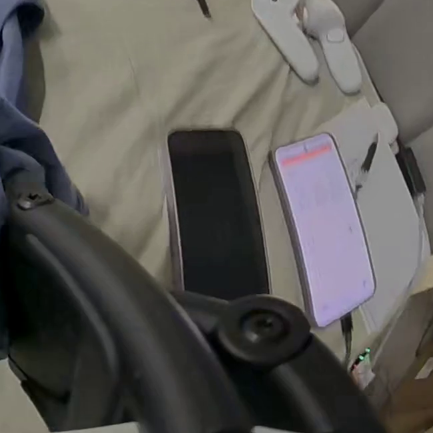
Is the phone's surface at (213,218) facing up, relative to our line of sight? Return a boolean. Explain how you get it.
Normal (right, down, forward): (0.59, -0.21, -0.78)
Result: true

